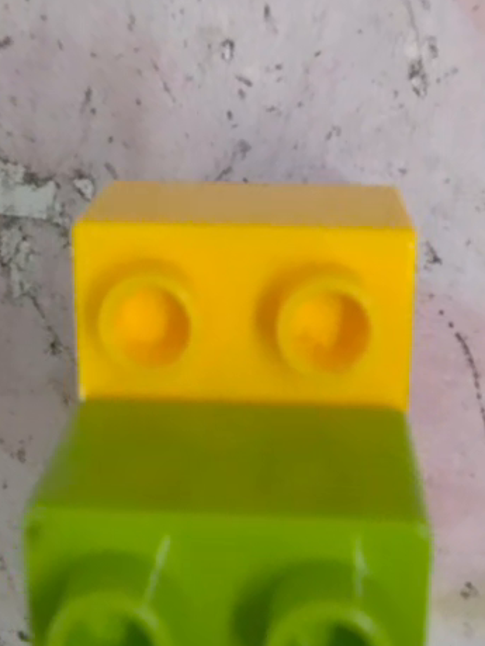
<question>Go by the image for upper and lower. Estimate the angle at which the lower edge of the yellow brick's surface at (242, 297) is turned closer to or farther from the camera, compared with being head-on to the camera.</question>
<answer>6° farther.</answer>
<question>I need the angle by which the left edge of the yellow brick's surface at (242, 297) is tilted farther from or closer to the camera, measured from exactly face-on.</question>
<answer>6° farther.</answer>
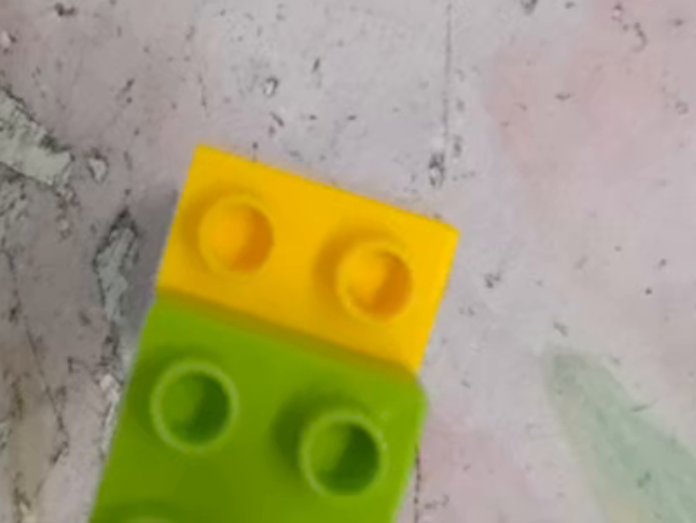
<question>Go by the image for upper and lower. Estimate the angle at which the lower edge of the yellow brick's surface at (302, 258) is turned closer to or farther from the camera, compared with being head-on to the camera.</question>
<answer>3° closer.</answer>
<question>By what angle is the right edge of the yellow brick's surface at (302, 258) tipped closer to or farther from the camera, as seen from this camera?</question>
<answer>6° farther.</answer>
